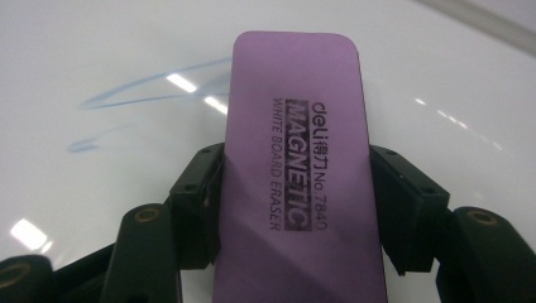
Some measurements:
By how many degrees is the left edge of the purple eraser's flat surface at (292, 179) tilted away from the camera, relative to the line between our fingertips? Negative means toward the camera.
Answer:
0
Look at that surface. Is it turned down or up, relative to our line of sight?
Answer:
Up
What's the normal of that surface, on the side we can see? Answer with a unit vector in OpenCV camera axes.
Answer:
[0.01, -0.30, -0.95]
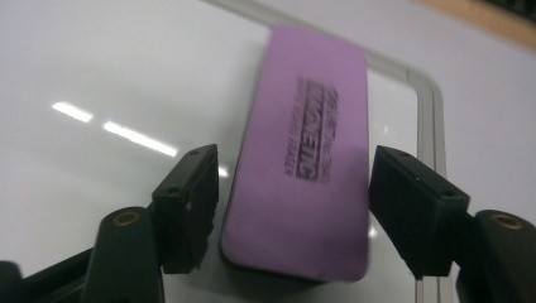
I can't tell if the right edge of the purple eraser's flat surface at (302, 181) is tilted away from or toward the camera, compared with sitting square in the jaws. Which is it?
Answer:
Away
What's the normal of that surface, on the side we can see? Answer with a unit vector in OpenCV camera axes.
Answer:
[0.21, -0.43, -0.88]
